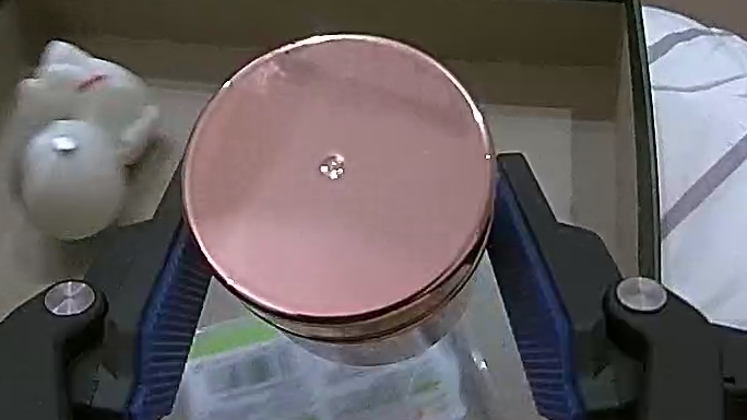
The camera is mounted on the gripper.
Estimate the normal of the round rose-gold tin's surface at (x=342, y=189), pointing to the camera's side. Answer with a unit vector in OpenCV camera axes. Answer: [-0.10, -0.27, -0.96]
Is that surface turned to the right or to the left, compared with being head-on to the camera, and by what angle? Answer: left by 9°
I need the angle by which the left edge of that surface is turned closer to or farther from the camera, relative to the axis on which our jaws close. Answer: farther by 8°
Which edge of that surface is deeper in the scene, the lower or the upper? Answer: upper
